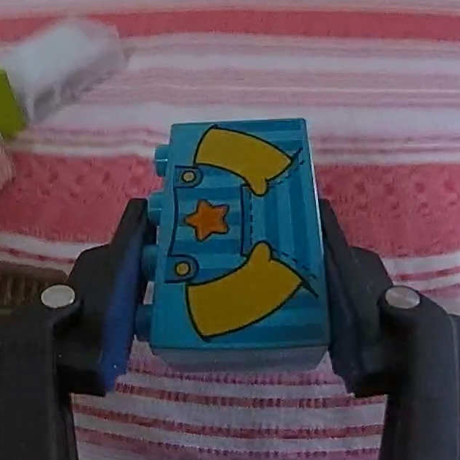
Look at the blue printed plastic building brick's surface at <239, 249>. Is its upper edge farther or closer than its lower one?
Farther.
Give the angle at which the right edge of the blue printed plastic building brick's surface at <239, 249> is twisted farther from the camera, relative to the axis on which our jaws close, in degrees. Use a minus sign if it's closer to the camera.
-4
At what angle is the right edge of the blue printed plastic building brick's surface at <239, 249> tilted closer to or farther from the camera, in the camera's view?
3° closer to the camera.
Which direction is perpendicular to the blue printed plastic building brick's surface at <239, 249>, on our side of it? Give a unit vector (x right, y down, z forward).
(-0.07, -0.48, -0.88)
